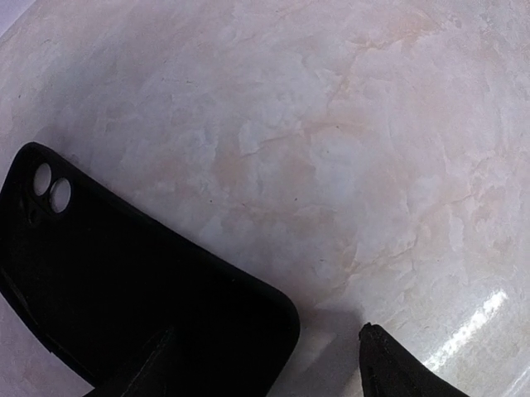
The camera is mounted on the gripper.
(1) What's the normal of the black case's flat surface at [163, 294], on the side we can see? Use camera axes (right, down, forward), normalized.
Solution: [-0.02, -0.12, -0.99]
